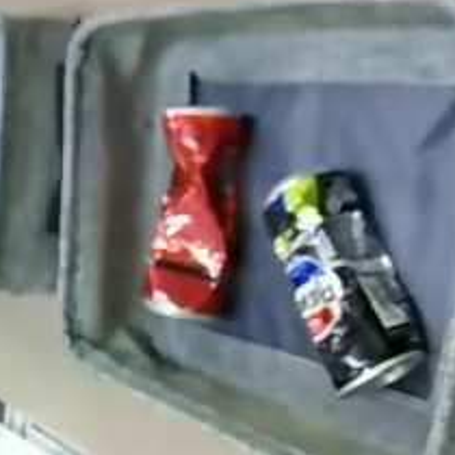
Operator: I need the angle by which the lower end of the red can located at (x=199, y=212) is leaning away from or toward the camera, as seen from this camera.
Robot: 5° away.
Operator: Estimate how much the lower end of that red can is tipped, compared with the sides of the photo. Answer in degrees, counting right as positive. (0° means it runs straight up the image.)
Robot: -6
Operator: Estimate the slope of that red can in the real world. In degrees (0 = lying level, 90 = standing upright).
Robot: 0°.
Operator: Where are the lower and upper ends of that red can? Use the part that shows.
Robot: (x=187, y=317) and (x=208, y=107)
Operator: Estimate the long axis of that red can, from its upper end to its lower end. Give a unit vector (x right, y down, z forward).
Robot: x=-0.12, y=0.99, z=0.10
